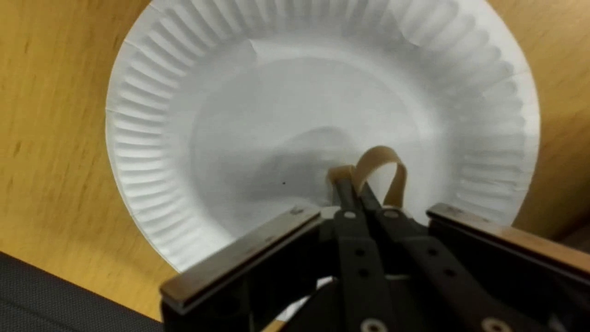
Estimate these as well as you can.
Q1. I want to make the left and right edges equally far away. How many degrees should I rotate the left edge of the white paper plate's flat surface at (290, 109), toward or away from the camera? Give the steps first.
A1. Normal (right, down, forward): x=-0.08, y=0.45, z=-0.89
Result: turn it 6 deg toward the camera

